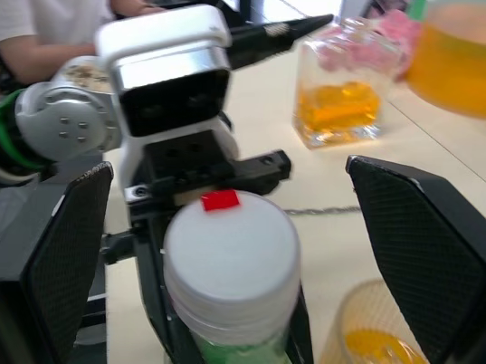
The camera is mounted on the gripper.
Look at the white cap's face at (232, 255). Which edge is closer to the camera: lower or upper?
Lower.
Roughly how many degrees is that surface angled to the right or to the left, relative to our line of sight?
Left by 2°.
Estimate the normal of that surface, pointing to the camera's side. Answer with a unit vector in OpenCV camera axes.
[-0.01, -0.65, -0.76]
